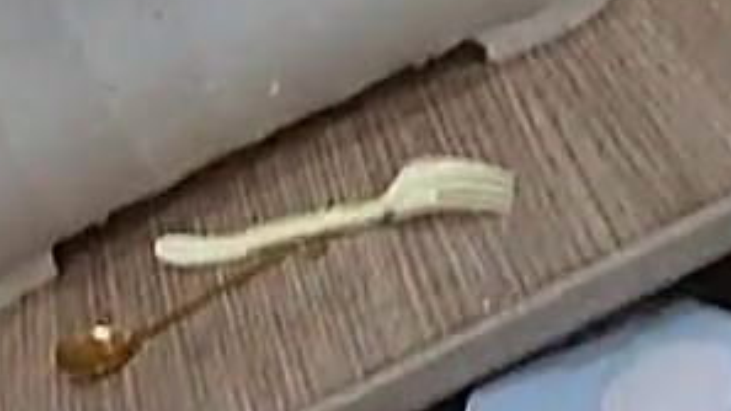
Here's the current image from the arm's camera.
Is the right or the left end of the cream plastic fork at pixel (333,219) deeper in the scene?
The left end
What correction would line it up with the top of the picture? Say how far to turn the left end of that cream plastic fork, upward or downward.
Turn it 16 degrees upward
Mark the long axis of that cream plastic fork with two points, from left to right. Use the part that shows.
(156,269) and (513,169)
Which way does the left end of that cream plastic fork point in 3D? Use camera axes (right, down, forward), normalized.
x=-0.88, y=0.24, z=0.40
